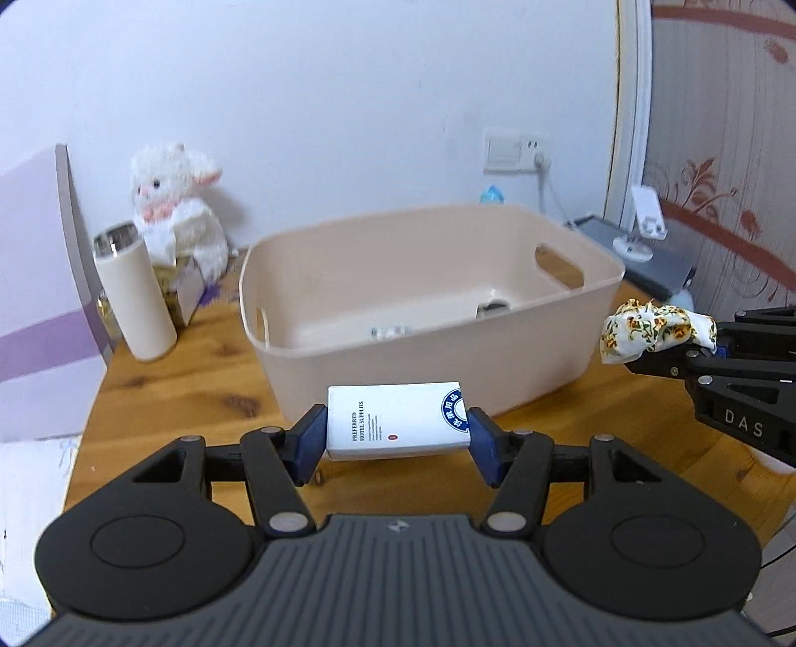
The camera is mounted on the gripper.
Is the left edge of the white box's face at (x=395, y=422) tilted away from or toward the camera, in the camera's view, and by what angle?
2° toward.
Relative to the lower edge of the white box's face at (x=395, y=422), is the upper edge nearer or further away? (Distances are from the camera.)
Further away.
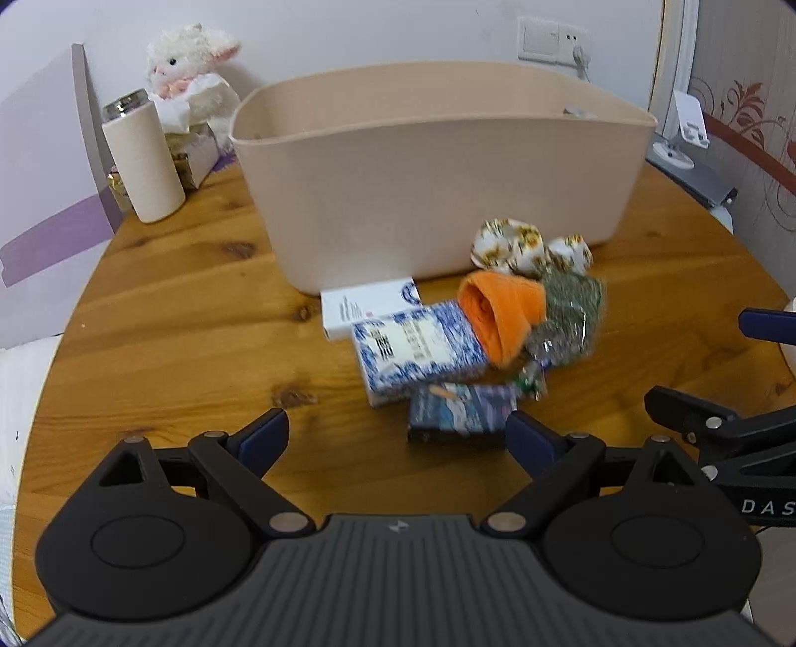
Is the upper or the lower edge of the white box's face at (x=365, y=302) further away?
Upper.
